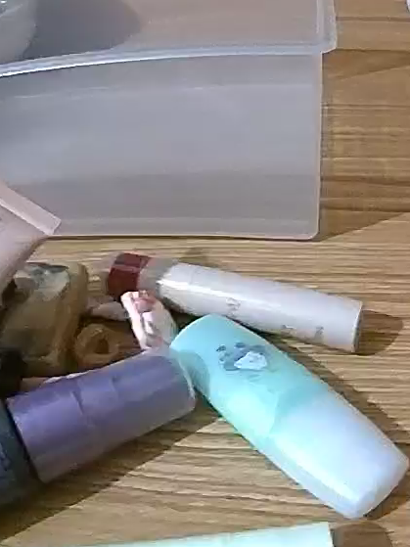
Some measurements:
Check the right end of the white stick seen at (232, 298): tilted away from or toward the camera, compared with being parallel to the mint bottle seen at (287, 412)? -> away from the camera
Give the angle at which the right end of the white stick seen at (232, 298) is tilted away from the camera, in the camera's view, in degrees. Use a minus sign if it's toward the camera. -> -20
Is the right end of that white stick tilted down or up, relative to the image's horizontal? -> down
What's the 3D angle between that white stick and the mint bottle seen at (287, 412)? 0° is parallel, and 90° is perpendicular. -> 26°
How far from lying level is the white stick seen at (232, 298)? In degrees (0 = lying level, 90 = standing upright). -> 2°
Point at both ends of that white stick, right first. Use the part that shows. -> (361, 332) and (102, 266)
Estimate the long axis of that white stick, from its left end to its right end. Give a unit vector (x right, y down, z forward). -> [0.90, 0.21, -0.38]
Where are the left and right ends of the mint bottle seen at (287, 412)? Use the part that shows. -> (185, 326) and (386, 498)
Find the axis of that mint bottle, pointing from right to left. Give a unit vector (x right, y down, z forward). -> [-0.62, -0.44, 0.65]
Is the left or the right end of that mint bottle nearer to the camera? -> the right end
